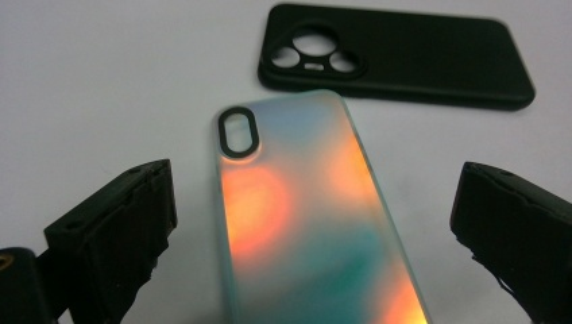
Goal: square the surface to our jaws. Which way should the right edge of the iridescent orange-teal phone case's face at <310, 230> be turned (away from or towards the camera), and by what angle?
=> turn it towards the camera by 1 degree
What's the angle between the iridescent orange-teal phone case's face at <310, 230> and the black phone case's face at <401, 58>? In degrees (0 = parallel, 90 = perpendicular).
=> 0 degrees
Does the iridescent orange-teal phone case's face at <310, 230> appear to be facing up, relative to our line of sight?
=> yes
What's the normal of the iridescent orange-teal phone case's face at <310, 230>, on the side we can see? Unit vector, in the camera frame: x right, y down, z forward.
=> [0.02, -0.47, -0.88]
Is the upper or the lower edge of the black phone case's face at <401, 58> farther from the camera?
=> the upper edge
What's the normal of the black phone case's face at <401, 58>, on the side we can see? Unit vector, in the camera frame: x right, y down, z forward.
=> [0.02, -0.47, -0.88]
